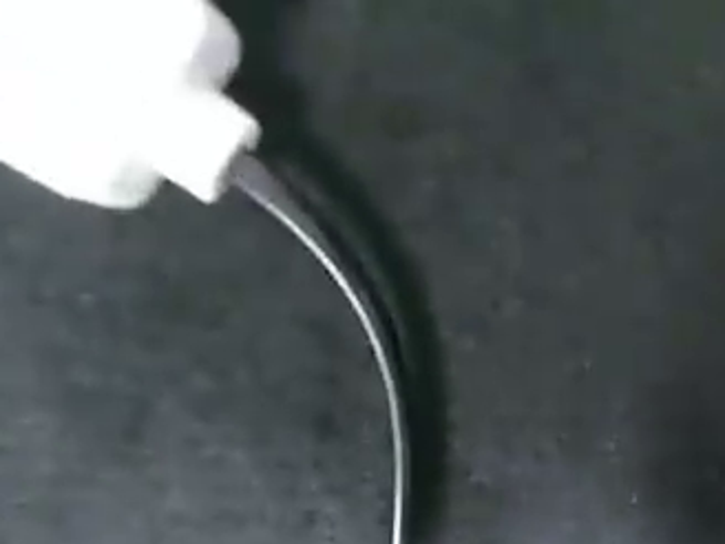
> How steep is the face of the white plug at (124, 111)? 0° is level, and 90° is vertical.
1°.
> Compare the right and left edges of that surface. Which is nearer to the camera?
Right.
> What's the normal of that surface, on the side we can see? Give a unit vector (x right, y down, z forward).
x=-0.24, y=0.22, z=-0.94
